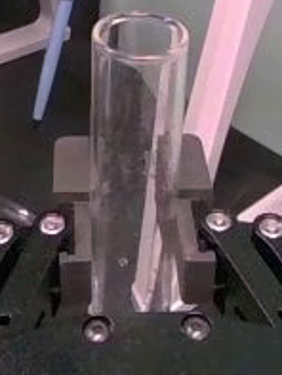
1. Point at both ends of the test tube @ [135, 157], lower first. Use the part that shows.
[124, 316] and [146, 13]
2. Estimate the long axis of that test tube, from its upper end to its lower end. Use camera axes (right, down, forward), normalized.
[-0.08, 0.83, 0.55]
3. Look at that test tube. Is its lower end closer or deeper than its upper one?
deeper
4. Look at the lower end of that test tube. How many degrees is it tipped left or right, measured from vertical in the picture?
4° left
